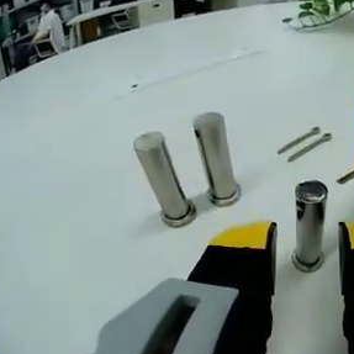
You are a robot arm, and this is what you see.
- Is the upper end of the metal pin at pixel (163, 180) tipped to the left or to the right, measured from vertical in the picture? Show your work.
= Ends: upper (146, 133); lower (183, 225)
Result: Left
